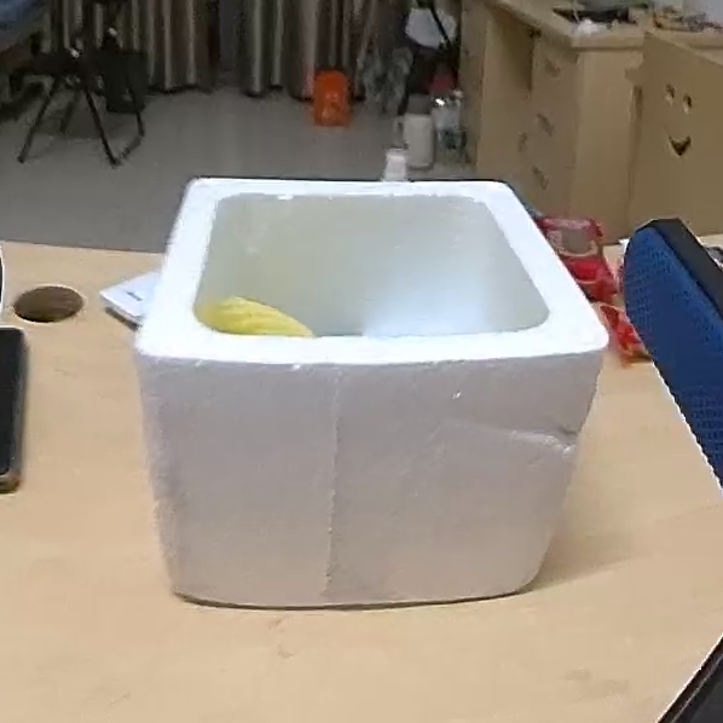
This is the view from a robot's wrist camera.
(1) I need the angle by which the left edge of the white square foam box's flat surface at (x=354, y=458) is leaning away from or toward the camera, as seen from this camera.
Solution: 6° toward.
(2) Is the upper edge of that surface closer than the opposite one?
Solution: Yes.
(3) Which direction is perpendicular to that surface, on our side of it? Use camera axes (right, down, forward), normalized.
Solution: [0.08, 0.59, -0.81]
